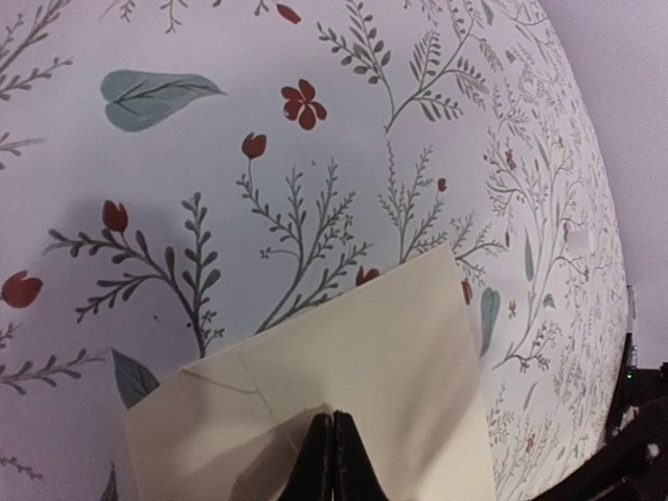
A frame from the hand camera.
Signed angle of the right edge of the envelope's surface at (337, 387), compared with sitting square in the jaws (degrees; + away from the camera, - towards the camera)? 36
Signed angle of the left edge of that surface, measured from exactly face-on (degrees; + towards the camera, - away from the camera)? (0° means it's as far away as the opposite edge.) 38
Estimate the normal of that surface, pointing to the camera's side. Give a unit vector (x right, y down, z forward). [0.60, -0.09, -0.80]
